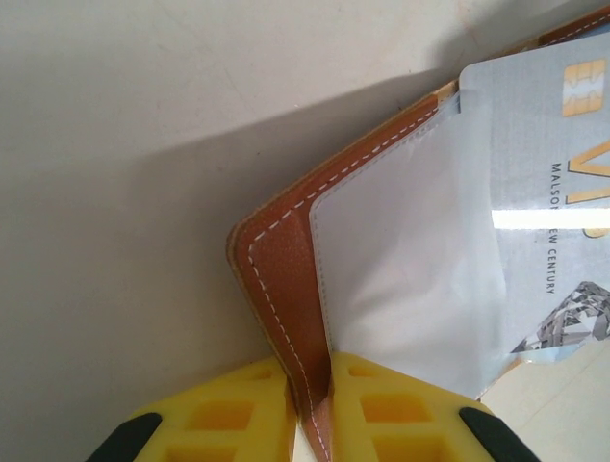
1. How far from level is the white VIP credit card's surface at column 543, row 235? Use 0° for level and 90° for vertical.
23°
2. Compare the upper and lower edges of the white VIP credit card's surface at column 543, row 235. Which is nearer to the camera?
the upper edge
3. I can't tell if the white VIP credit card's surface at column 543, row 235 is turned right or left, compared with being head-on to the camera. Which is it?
right
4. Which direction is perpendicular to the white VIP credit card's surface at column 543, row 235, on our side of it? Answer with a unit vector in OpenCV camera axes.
(0.09, 0.39, -0.92)
